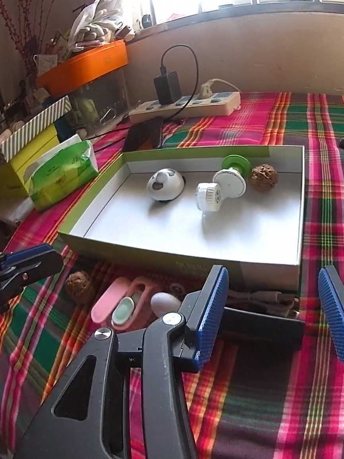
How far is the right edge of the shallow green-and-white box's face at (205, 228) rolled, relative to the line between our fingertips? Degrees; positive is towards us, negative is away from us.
4
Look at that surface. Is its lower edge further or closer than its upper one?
Closer
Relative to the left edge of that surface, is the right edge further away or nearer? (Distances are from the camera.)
Nearer
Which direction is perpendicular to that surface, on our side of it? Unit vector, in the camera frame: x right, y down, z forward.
[-0.35, -0.65, -0.67]
